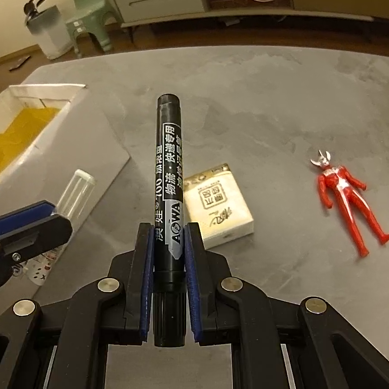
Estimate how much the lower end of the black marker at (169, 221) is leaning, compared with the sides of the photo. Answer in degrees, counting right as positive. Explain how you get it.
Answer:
Ends: lower (169, 346); upper (168, 94)
Result: 0
